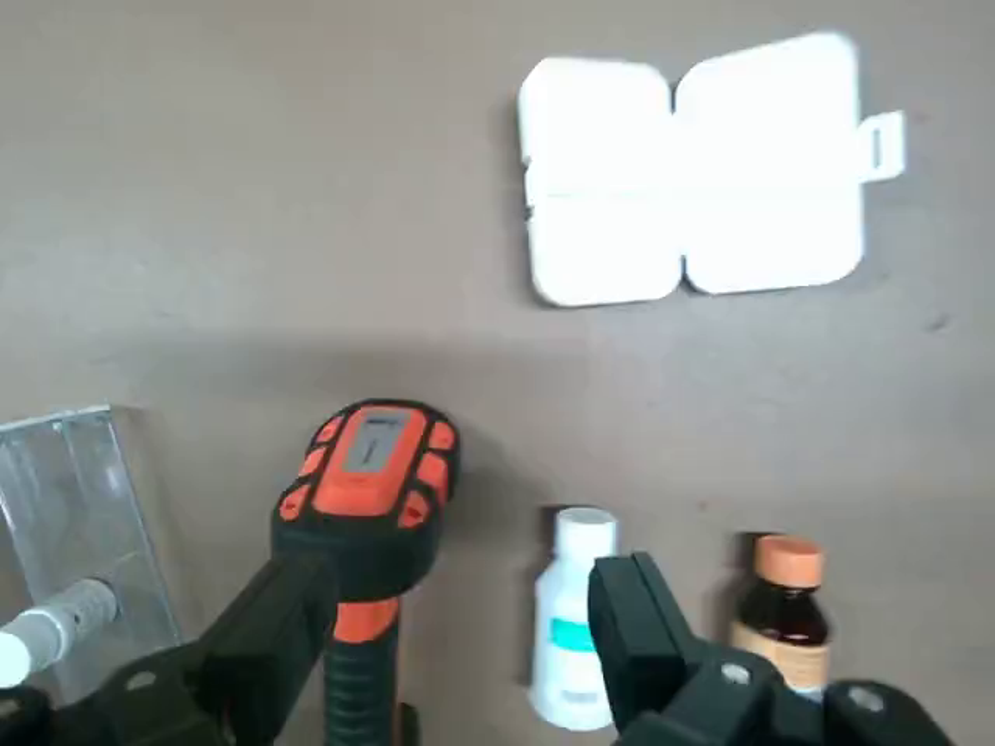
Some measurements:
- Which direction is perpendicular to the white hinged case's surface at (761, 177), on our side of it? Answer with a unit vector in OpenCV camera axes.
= (-0.28, 0.14, -0.95)
